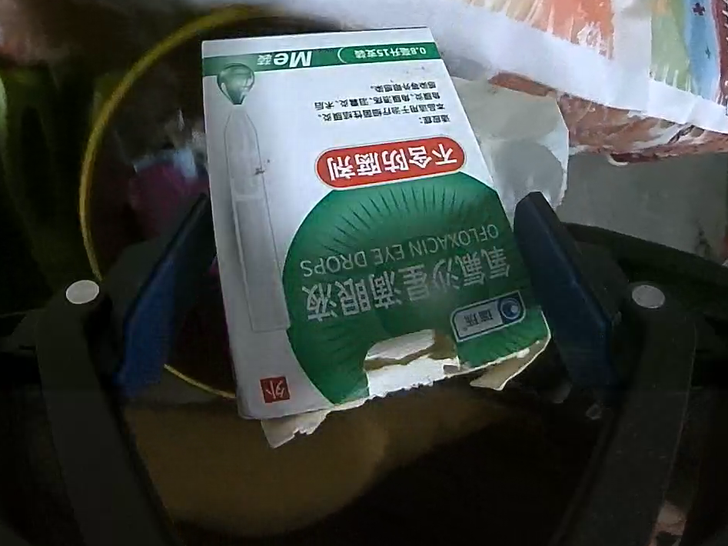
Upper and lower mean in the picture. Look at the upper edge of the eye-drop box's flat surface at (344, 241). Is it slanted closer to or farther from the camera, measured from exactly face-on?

farther from the camera

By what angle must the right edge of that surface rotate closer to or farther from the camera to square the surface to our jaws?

turn it closer to the camera by 8°

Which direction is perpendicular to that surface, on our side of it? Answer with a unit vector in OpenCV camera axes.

[0.15, -0.16, -0.97]

